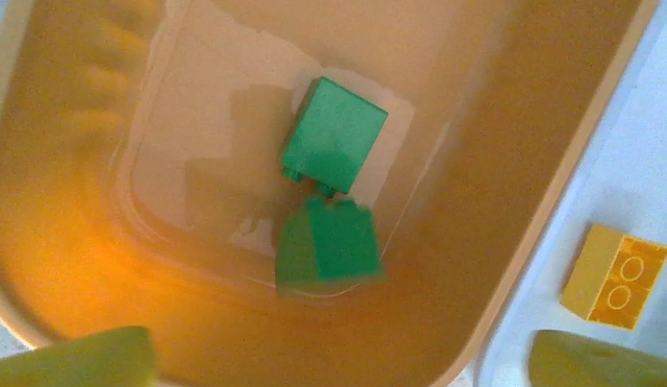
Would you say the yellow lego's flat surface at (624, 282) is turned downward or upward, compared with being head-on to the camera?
downward
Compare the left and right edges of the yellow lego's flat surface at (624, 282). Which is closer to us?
the left edge
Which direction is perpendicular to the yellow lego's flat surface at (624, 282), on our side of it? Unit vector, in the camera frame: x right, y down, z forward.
x=0.09, y=0.20, z=-0.98
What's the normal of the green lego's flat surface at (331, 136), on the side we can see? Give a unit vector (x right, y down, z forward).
x=0.21, y=0.23, z=-0.95
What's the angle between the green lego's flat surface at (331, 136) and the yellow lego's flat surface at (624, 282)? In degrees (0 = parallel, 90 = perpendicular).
7°
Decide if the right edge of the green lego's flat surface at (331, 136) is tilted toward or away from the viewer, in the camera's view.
away from the viewer
